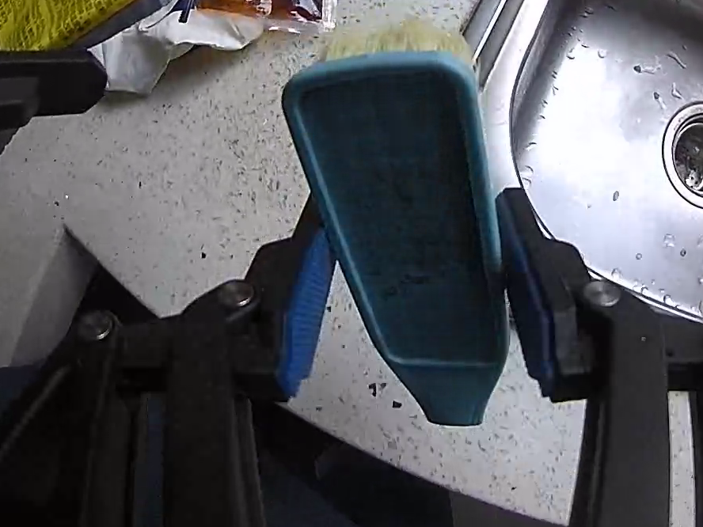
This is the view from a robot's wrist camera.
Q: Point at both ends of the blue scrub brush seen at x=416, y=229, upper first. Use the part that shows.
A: x=373, y=27 and x=463, y=426
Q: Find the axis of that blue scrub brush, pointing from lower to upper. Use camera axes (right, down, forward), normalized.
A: [-0.24, -0.77, -0.59]
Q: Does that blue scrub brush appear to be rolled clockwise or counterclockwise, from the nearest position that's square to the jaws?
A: Counterclockwise
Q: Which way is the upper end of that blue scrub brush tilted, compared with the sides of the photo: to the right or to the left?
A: To the left
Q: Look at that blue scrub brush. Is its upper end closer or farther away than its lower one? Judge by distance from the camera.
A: Closer
